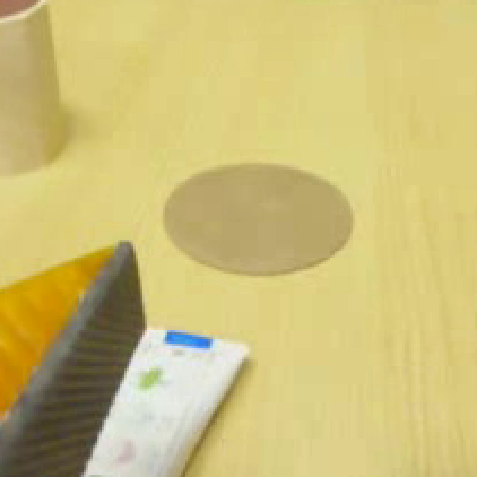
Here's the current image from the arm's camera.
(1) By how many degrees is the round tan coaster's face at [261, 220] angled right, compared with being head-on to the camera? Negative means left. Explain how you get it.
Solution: Normal (right, down, forward): x=-0.02, y=-0.72, z=-0.69
Result: 0
